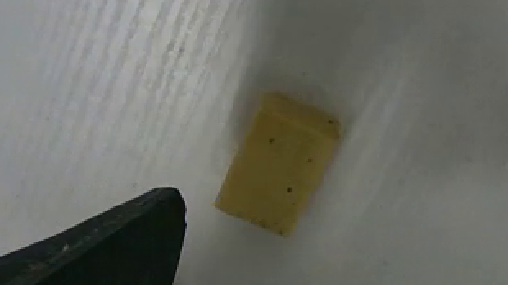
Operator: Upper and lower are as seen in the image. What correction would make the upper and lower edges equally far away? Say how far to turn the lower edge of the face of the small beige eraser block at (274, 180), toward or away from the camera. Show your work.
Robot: Normal (right, down, forward): x=-0.15, y=0.38, z=-0.91
Result: turn it 26 degrees toward the camera
